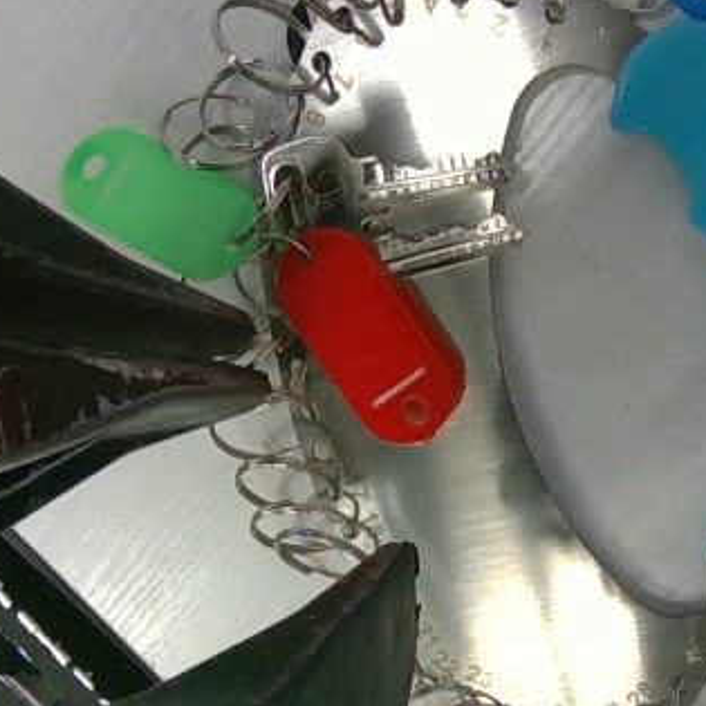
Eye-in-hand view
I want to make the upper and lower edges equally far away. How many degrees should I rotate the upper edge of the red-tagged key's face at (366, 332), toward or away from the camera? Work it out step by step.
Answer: Normal (right, down, forward): (-0.38, 0.04, -0.92)
Result: Turn it away from the camera by 1 deg
